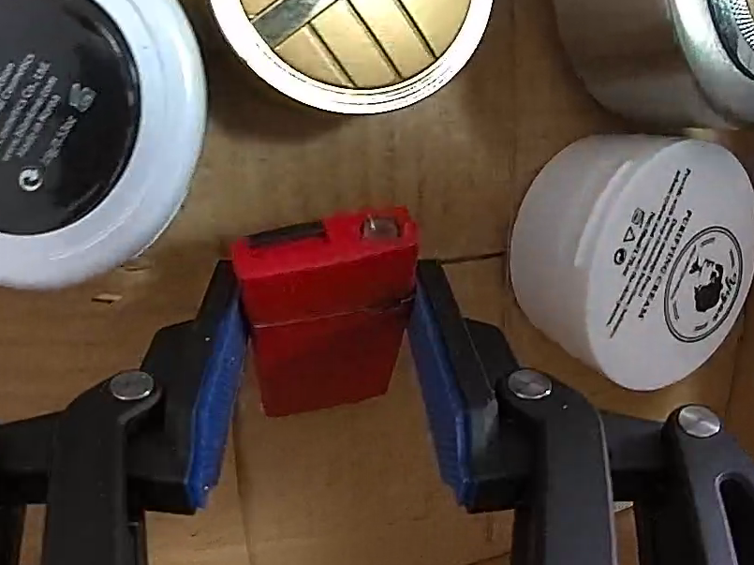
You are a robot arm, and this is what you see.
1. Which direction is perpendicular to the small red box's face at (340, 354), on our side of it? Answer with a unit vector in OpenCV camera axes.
x=0.27, y=0.76, z=-0.59
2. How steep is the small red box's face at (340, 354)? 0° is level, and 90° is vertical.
31°
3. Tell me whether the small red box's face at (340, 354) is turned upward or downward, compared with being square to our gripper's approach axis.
downward
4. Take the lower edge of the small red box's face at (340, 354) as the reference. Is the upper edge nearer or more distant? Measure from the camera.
nearer
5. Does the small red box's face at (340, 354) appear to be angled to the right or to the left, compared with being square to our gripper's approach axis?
to the right
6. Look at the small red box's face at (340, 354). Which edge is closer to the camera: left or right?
the left edge
